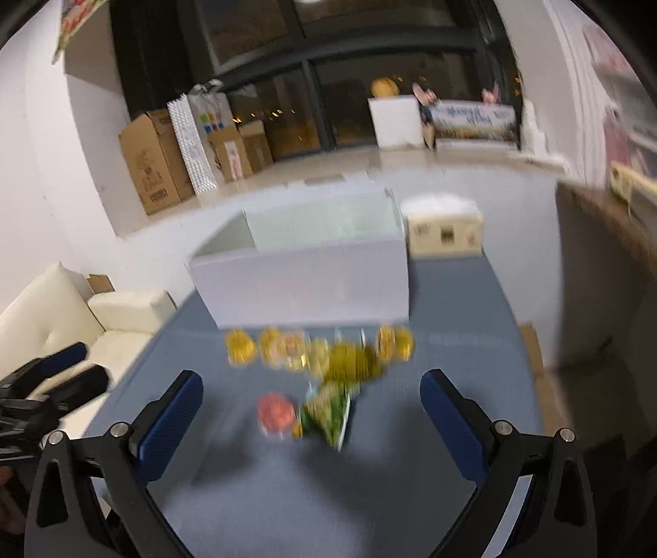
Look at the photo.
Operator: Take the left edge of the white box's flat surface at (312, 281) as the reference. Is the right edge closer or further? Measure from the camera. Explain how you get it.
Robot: Normal (right, down, forward): [-0.13, 0.57, -0.81]
Result: closer
